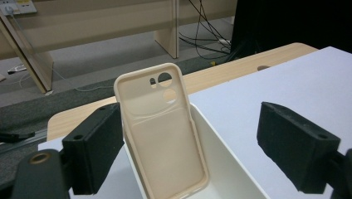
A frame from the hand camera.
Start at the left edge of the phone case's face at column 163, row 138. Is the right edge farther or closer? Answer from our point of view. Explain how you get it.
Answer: Normal (right, down, forward): [0.32, 0.01, -0.95]
Result: Farther
